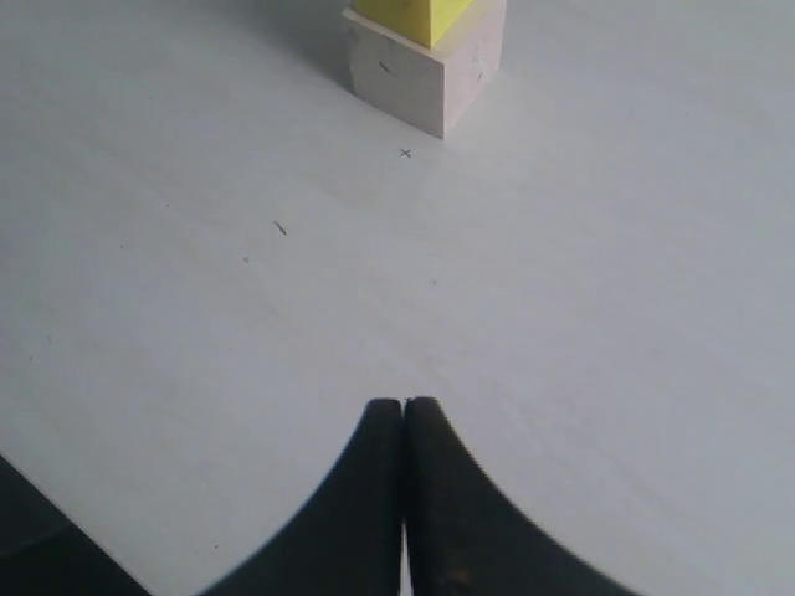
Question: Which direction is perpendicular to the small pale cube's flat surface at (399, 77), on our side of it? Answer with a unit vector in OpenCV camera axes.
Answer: x=-0.56, y=0.78, z=-0.28

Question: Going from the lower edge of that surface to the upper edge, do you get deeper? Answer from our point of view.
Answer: nope

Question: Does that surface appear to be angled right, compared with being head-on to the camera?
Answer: nope

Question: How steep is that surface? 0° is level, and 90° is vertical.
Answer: 89°

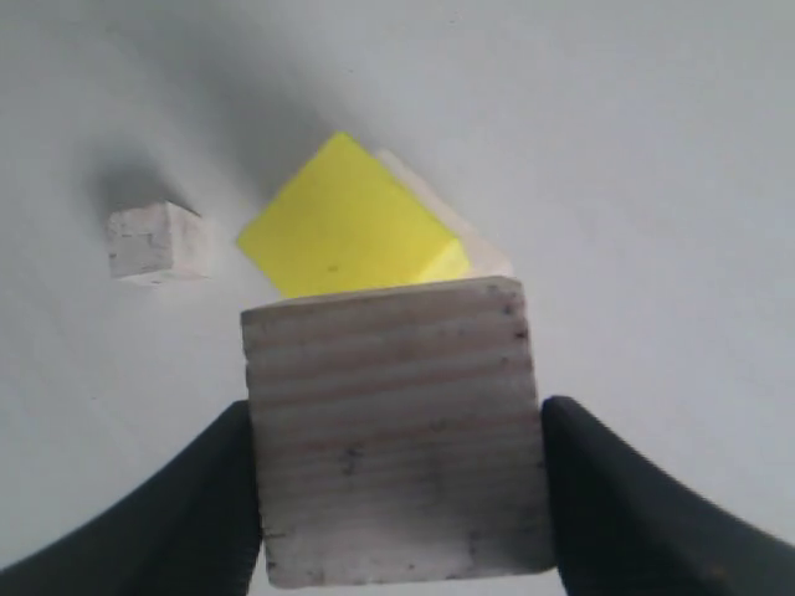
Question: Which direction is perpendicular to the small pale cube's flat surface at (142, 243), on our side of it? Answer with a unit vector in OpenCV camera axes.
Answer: x=-0.20, y=-0.13, z=-0.97

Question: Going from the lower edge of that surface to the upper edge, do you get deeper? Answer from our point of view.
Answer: yep

